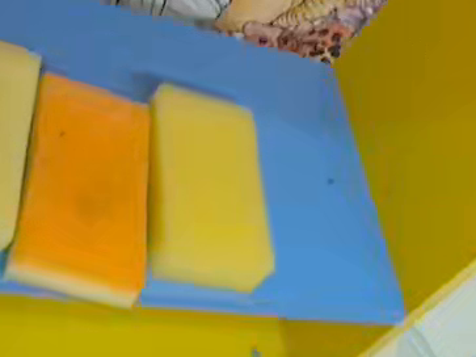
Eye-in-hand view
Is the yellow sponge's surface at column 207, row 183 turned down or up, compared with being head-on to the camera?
Up

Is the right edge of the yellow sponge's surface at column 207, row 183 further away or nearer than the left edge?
Further away

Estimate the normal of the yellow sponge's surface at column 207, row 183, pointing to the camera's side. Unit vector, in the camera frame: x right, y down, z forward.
x=0.49, y=-0.53, z=-0.69

